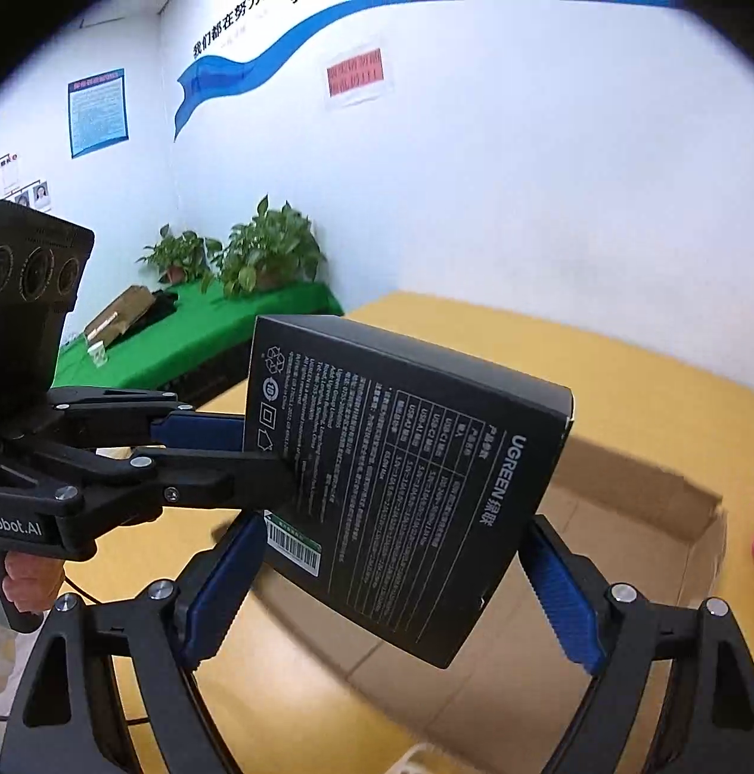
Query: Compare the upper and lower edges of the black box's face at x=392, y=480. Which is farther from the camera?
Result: the lower edge
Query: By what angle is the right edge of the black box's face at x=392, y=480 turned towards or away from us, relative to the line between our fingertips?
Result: towards us by 23°
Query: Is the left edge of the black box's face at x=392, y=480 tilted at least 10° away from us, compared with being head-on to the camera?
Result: yes
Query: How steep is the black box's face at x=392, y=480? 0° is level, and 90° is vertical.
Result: 64°
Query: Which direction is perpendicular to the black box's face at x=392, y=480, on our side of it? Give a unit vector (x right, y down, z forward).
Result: (-0.42, 0.11, -0.90)
